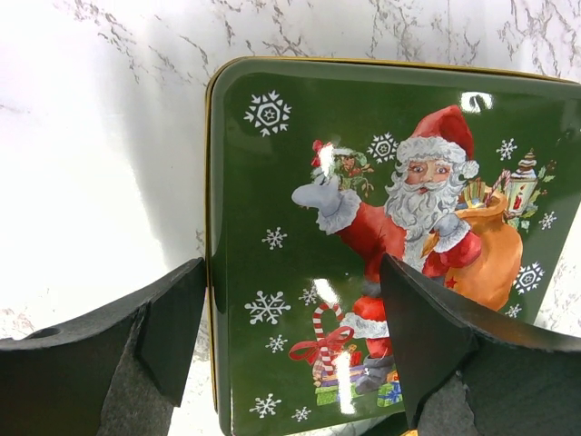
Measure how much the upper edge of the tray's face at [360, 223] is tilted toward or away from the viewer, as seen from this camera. toward the viewer by 23 degrees
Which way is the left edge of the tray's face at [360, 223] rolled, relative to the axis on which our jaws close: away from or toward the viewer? toward the viewer
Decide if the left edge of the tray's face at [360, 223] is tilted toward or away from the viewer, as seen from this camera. toward the viewer
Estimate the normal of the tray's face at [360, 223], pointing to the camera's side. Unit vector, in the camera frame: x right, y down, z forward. [0.21, 0.34, -0.92]
